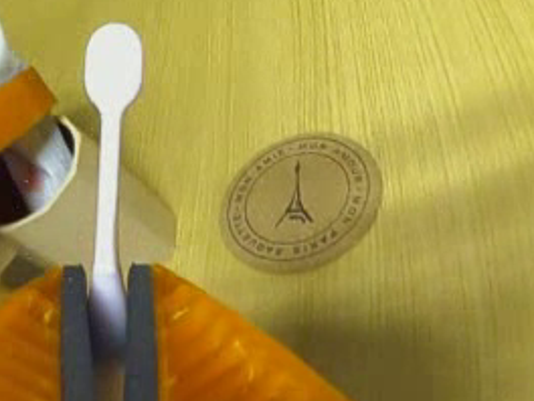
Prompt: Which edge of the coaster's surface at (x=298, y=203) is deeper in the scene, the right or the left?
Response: Left.

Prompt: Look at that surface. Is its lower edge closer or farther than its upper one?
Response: Closer.

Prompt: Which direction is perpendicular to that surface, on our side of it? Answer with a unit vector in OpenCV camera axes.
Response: [-0.40, -0.42, -0.81]

